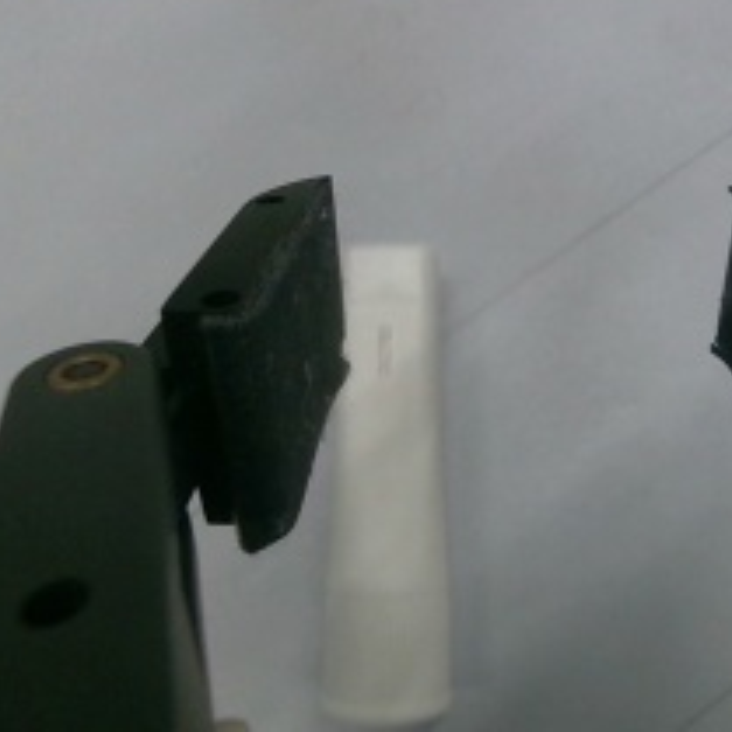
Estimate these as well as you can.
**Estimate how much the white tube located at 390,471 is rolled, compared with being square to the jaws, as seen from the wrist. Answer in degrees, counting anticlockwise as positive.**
0

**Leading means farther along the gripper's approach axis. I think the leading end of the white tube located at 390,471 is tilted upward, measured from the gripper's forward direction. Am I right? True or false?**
true

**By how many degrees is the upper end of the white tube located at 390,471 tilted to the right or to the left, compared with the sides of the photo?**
1° to the right

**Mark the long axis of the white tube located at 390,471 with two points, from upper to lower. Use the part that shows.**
393,246 and 387,724

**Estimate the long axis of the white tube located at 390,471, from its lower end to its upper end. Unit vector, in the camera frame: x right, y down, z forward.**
x=0.01, y=-1.00, z=0.04

